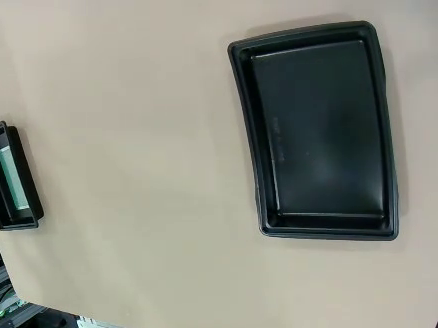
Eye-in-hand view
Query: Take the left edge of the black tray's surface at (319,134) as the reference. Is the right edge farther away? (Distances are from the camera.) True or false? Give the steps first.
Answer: Normal (right, down, forward): [-0.40, 0.21, -0.89]
Result: False
